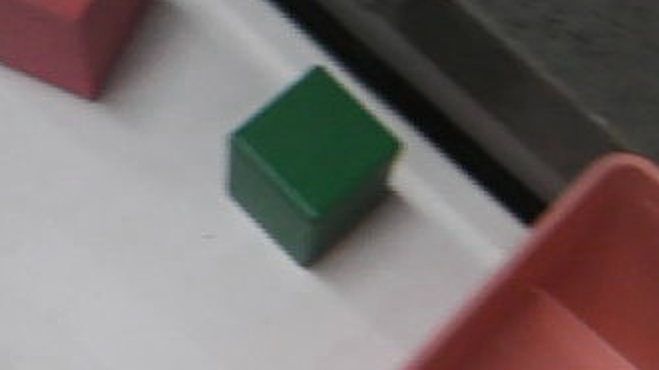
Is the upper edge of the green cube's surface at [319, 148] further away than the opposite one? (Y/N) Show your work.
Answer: Normal (right, down, forward): x=0.10, y=-0.40, z=-0.91
Result: Y
